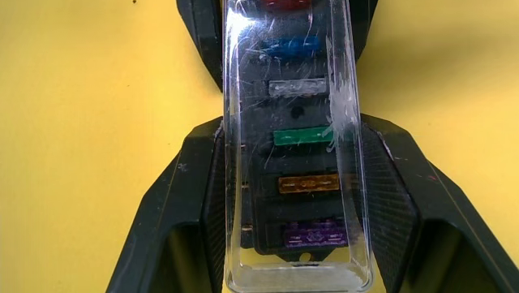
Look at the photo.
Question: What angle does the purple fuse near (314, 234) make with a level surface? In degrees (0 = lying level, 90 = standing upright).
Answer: 7°

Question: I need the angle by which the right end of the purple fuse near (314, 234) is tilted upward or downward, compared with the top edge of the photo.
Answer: 2° up

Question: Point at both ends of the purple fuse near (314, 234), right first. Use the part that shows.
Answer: (345, 233) and (284, 235)

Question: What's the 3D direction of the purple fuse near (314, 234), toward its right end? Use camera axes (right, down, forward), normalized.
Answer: x=0.99, y=-0.05, z=-0.10

